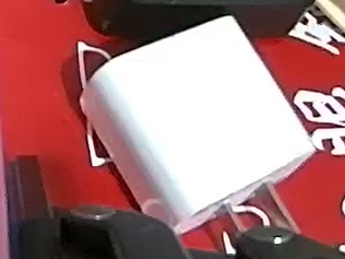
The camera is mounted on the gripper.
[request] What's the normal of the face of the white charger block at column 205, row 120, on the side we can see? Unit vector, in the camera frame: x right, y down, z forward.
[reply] [0.17, -0.38, -0.91]
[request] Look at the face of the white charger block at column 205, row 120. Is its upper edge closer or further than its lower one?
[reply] further
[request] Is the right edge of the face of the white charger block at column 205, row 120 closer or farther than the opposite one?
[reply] farther
